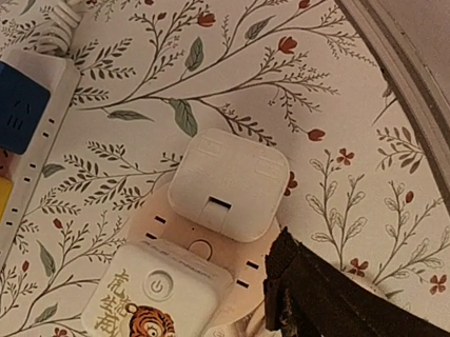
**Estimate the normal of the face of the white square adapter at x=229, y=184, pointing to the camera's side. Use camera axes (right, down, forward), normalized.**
(-0.17, -0.17, -0.97)

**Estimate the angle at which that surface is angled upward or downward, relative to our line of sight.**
Up by 7 degrees

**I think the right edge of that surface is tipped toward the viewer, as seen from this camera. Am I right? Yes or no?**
Yes

